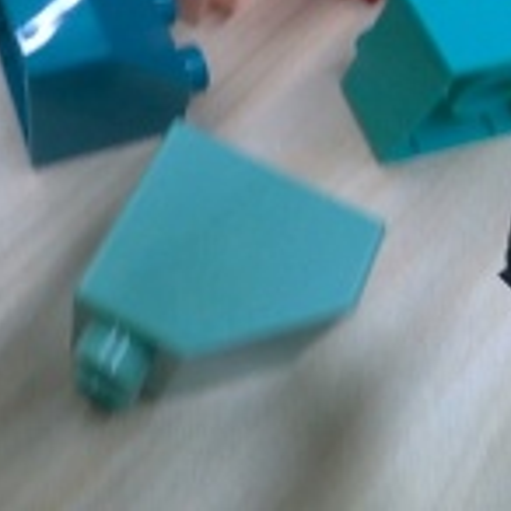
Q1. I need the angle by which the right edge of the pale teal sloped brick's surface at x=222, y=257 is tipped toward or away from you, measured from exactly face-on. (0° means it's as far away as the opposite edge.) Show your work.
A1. Normal (right, down, forward): [0.22, -0.33, -0.92]
Result: away from me by 11 deg

